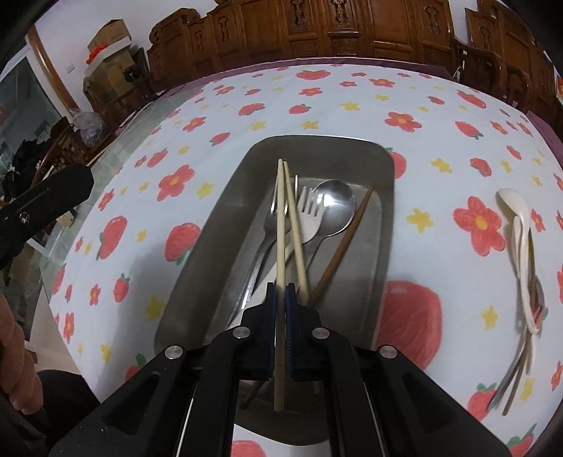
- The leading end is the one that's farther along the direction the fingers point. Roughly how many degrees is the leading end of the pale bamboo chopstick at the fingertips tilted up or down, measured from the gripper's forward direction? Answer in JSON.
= {"direction": "up", "degrees": 46}
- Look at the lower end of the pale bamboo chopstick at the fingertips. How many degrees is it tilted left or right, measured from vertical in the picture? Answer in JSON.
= {"direction": "none", "degrees": 0}
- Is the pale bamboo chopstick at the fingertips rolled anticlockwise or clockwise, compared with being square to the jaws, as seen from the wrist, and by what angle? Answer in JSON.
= {"direction": "none", "degrees": 0}
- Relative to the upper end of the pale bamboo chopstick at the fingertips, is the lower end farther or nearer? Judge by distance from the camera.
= nearer
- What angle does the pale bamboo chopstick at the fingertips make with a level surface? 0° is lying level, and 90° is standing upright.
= 2 deg
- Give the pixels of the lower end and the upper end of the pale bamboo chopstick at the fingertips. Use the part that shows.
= <280, 411> and <280, 159>
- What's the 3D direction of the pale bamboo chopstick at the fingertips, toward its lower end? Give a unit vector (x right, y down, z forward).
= (0.00, 0.86, -0.52)
